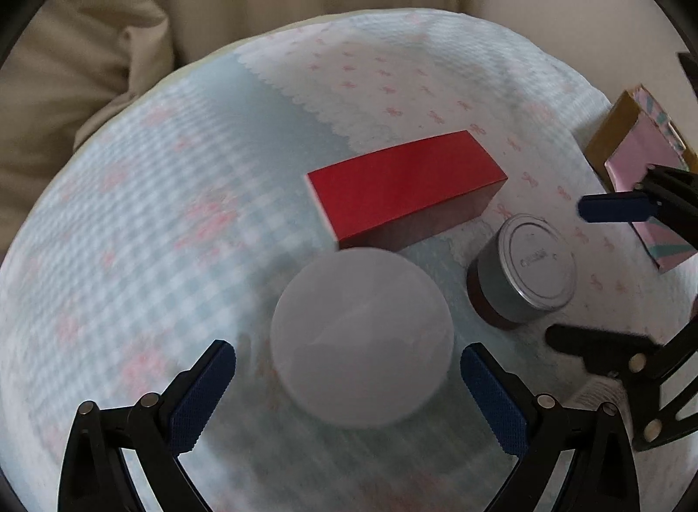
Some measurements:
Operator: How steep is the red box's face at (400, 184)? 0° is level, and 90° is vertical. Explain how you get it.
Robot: Normal (right, down, forward): x=0.00, y=-0.39, z=-0.92
Up: x=-0.01, y=-0.42, z=-0.91
Result: 2°.
